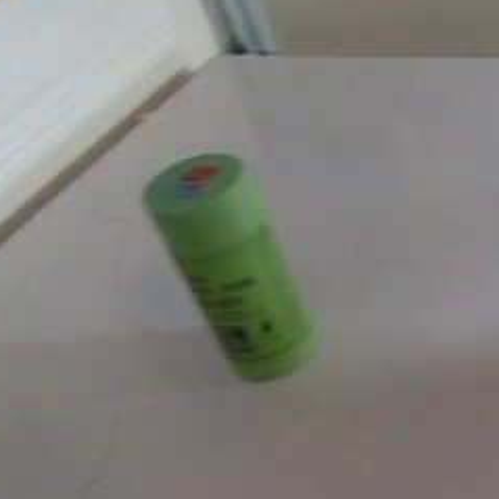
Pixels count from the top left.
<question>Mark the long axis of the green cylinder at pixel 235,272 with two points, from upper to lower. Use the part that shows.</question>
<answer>182,162 and 285,375</answer>
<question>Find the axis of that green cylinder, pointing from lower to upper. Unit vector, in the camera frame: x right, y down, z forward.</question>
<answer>[-0.35, -0.81, -0.47]</answer>
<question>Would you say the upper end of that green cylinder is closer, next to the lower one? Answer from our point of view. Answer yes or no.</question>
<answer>yes</answer>
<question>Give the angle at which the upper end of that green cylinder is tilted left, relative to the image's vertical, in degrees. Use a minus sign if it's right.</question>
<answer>26</answer>
